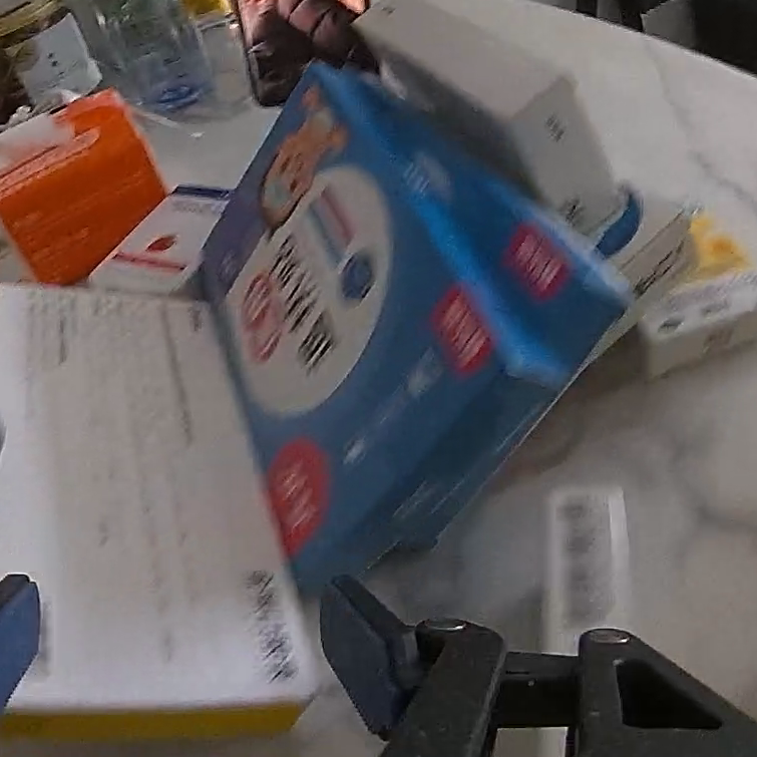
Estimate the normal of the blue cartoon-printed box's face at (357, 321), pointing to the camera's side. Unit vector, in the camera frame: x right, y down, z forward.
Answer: (-0.75, -0.21, -0.63)
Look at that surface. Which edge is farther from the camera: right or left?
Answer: left
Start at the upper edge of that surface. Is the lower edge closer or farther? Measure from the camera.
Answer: closer
